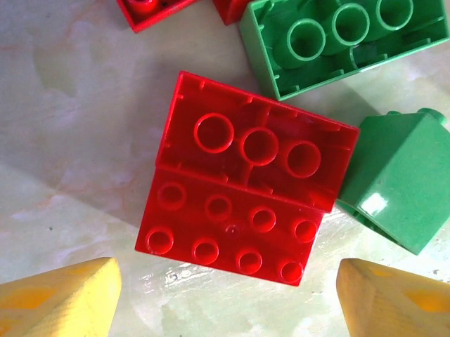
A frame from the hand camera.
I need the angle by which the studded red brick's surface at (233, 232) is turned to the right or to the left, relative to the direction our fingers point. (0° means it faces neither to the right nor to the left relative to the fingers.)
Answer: right by 9 deg
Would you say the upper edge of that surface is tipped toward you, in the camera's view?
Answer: yes
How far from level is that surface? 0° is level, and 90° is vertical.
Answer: 2 deg
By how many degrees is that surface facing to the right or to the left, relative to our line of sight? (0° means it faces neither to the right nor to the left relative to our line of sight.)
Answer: right by 9 deg
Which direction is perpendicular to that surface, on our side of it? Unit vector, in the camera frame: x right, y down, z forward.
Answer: (0.12, 0.18, -0.98)
